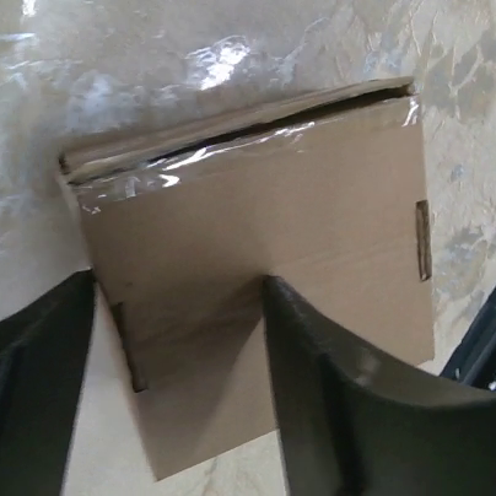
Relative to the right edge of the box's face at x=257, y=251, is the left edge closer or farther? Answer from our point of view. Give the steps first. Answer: Normal (right, down, forward): x=0.39, y=0.31, z=-0.87
Result: Closer.
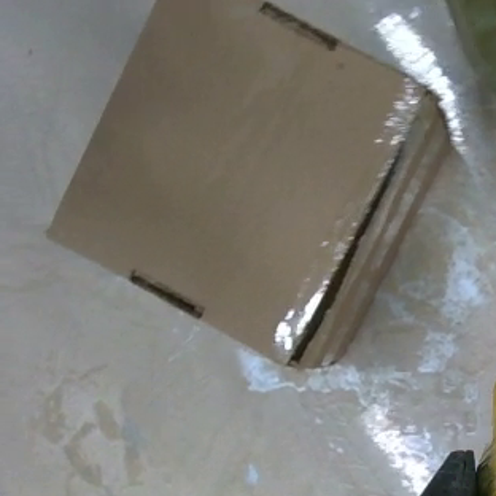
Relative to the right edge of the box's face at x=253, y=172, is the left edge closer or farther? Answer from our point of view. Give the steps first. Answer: Normal (right, down, forward): x=-0.43, y=-0.14, z=-0.89
Result: Farther.
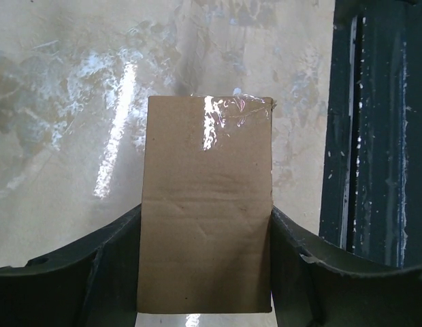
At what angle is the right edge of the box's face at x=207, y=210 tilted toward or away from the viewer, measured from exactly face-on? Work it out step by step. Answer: Normal (right, down, forward): x=0.05, y=-0.14, z=-0.99
Result: 2 deg away from the viewer.
